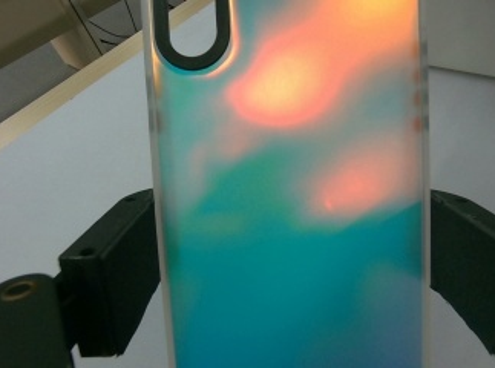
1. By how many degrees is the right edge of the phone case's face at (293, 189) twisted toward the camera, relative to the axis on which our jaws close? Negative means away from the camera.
-1
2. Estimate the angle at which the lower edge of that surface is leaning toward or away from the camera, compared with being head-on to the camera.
away by 6 degrees
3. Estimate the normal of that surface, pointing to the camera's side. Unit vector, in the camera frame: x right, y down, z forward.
x=-0.04, y=0.08, z=-1.00
